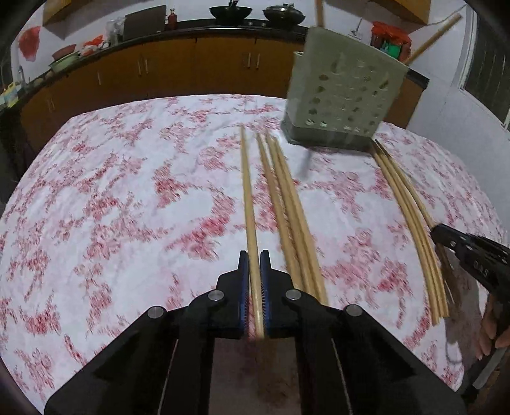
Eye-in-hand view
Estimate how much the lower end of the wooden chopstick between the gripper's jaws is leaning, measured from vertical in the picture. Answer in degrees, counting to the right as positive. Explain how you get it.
Ends: lower 261,338; upper 242,124
Result: 5

